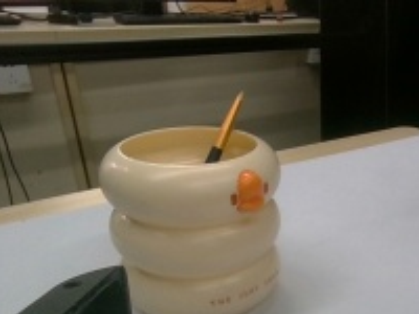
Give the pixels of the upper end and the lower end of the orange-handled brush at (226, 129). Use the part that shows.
(241, 92) and (211, 164)

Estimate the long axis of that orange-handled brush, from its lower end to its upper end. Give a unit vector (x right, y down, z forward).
[0.38, -0.89, 0.23]

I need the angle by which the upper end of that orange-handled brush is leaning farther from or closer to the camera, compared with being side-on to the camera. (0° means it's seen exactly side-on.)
17 degrees farther.

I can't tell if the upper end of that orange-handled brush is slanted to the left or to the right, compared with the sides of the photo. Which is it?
Right.

